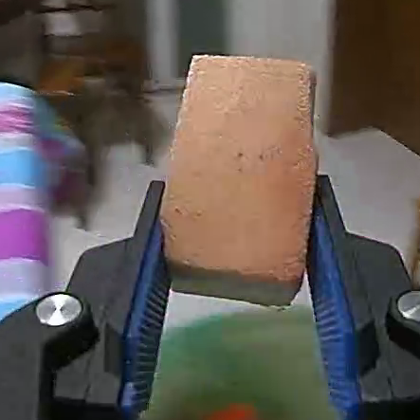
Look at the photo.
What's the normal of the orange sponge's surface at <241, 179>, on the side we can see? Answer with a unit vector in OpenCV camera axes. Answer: [-0.09, -0.48, -0.87]
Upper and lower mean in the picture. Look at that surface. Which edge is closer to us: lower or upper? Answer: The lower edge
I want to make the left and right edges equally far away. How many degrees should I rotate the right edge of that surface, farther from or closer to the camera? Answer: Turn it 3° farther from the camera
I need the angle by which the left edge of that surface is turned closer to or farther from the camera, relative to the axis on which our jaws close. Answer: 3° farther from the camera
